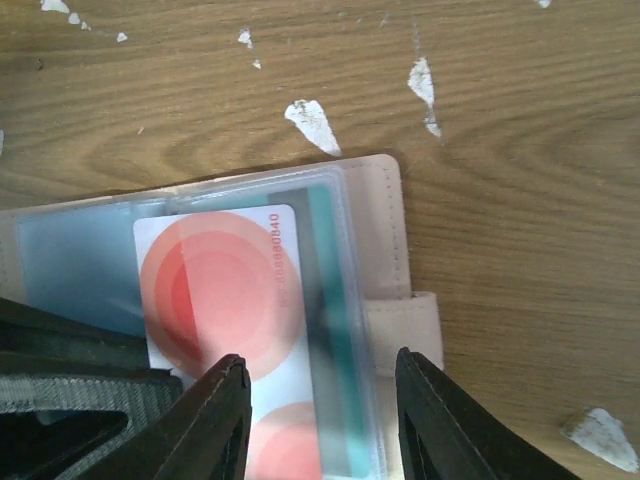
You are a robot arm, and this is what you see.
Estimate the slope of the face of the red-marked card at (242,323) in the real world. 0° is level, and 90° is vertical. 1 degree
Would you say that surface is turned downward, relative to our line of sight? Yep
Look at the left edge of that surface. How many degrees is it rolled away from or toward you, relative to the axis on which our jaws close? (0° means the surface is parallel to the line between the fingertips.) Away by 16 degrees
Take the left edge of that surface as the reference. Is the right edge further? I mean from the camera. Nope
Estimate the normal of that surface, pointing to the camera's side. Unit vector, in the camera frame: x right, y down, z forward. x=-0.29, y=0.08, z=-0.95
